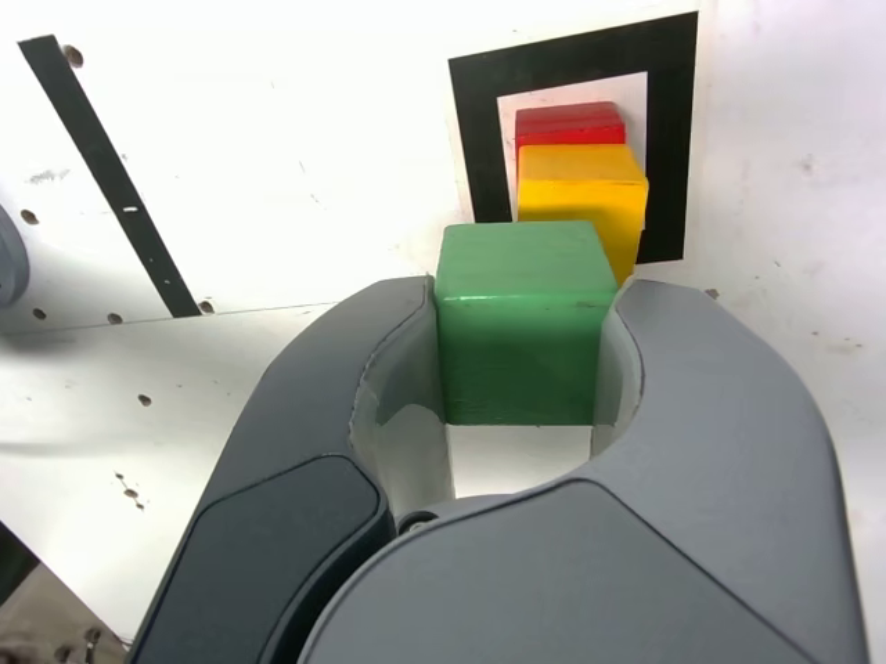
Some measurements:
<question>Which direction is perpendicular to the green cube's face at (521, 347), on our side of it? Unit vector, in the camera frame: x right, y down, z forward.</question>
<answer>x=-0.13, y=0.46, z=-0.88</answer>
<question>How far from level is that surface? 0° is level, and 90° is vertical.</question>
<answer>8 degrees</answer>
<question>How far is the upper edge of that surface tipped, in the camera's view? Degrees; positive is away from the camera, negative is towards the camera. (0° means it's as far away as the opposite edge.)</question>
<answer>-29</answer>
